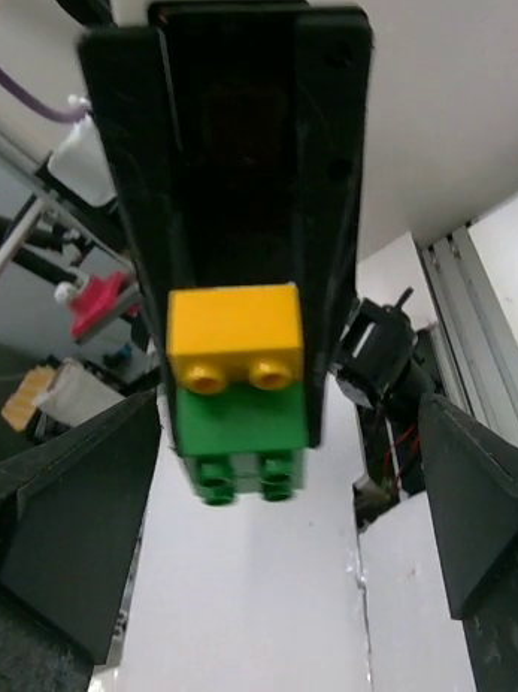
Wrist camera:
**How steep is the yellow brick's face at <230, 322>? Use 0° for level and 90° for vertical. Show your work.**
Normal (right, down, forward): (-0.07, -0.55, -0.83)
Up: (-0.68, -0.55, -0.48)
Result: 41°.

